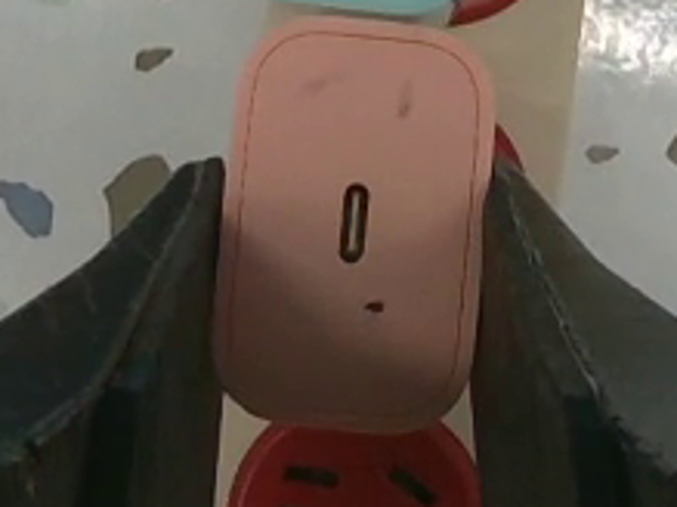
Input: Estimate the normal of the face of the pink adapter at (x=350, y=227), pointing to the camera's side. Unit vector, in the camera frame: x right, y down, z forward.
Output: (-0.04, 0.09, -1.00)
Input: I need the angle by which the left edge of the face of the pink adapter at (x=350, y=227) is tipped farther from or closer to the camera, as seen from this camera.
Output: 2° farther
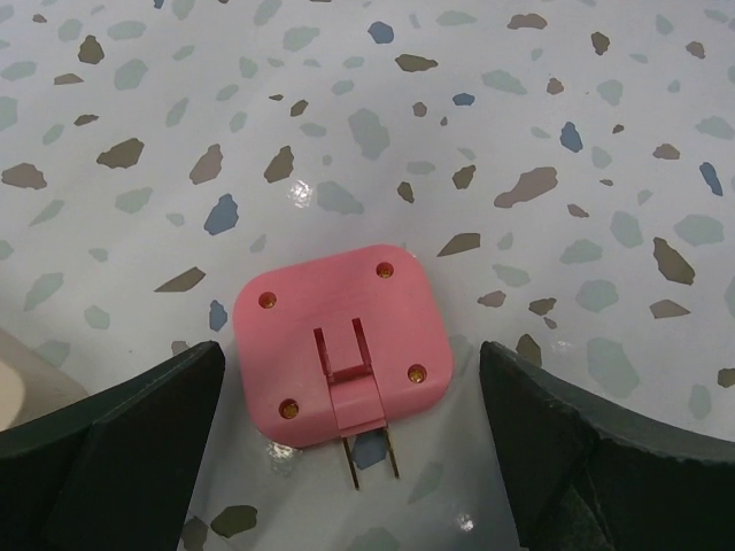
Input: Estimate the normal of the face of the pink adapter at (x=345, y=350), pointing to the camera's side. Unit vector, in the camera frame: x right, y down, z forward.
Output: (-0.03, -0.40, -0.92)
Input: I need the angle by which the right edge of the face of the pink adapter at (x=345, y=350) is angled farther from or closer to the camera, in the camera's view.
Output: 5° closer
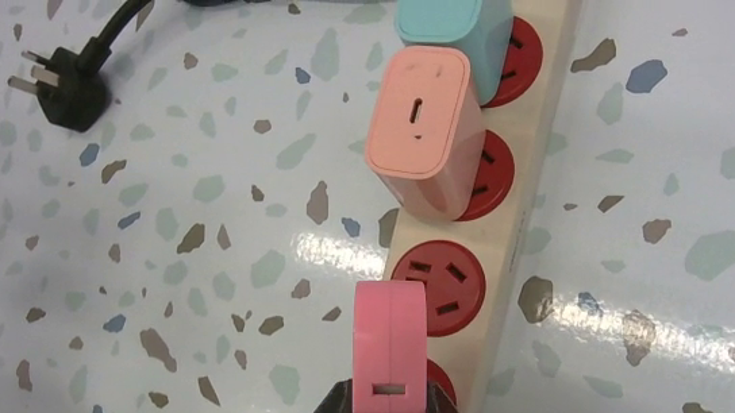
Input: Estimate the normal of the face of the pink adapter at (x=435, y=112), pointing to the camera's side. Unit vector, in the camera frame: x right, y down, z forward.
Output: (-0.33, -0.32, -0.89)
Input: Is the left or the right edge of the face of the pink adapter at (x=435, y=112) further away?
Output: left
